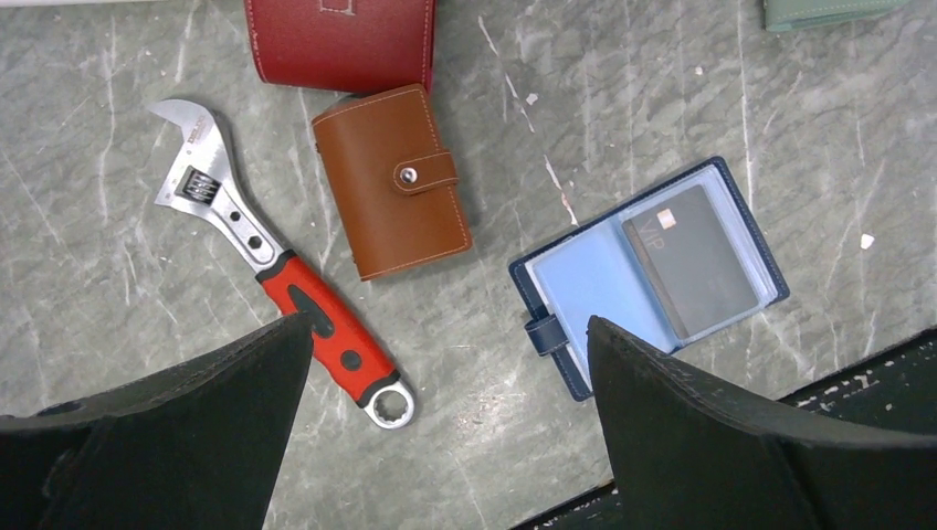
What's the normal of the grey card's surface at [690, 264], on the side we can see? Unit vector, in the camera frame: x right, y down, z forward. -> (-0.07, 0.09, -0.99)
